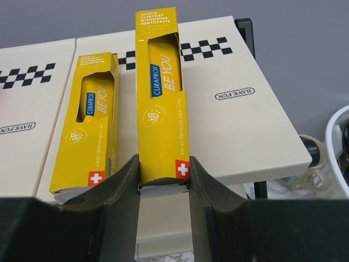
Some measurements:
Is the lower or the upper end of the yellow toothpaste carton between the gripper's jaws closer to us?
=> lower
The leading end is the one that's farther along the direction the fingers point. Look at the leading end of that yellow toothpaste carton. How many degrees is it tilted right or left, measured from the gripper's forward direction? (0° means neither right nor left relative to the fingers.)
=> 5° left
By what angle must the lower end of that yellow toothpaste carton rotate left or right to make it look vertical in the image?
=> turn it 4° left
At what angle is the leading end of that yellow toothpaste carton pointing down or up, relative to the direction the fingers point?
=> 14° up
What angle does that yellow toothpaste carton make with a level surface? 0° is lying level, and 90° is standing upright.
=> 9°
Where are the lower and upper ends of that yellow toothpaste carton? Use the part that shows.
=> [167, 184] and [154, 8]
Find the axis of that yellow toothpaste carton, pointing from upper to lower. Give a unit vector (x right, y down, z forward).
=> [0.09, 0.89, -0.45]
